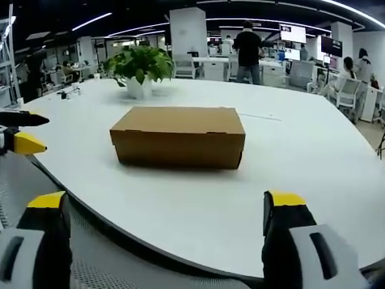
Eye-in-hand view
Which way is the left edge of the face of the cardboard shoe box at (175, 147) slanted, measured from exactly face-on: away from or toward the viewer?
Away.
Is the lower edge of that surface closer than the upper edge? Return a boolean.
False
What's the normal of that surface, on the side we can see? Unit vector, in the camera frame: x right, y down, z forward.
(-0.08, 0.55, -0.83)
